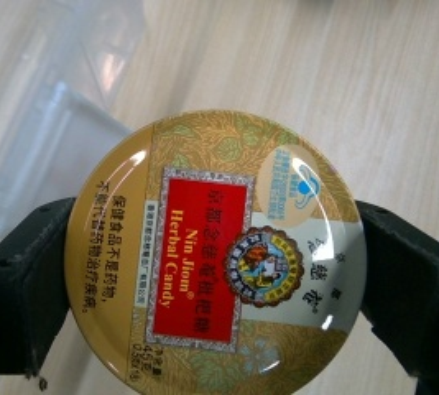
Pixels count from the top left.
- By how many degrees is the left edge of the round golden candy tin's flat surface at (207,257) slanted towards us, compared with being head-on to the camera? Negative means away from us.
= 4
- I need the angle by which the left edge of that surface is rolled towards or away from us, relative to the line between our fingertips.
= 1° away from us
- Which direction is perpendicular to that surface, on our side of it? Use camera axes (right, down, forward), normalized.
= (0.10, -0.04, -0.99)
